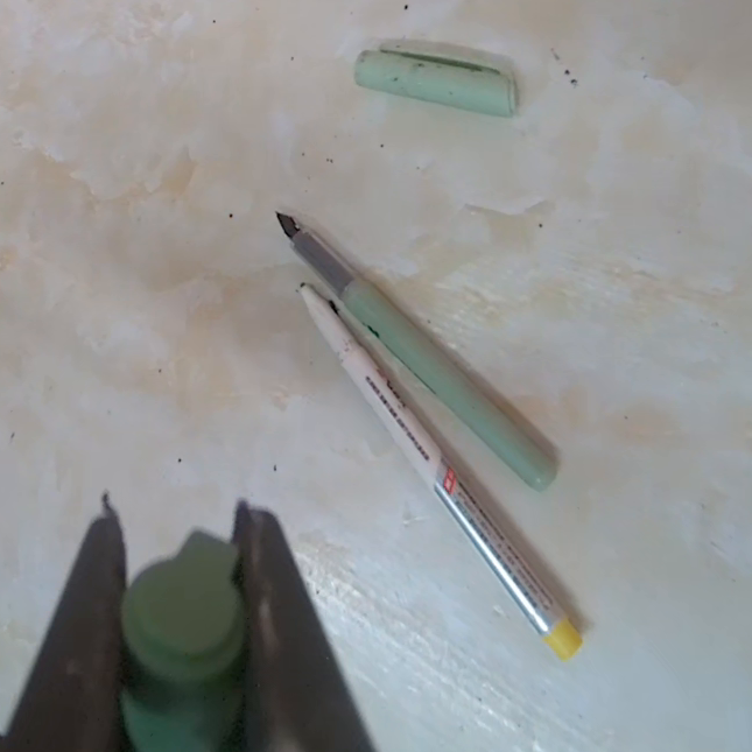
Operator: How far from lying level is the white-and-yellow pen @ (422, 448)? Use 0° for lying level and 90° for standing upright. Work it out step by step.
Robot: Ends: upper (300, 284); lower (575, 652)
Axis, lower to upper (right, down, forward): (-0.61, -0.77, 0.20)
Up: (-0.37, 0.09, -0.93)
Result: 1°
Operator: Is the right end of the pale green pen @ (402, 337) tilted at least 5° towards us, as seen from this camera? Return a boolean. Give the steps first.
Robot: Ends: right (551, 481); left (275, 215)
Axis, left to right (right, down, forward): (0.71, 0.67, -0.21)
Result: true
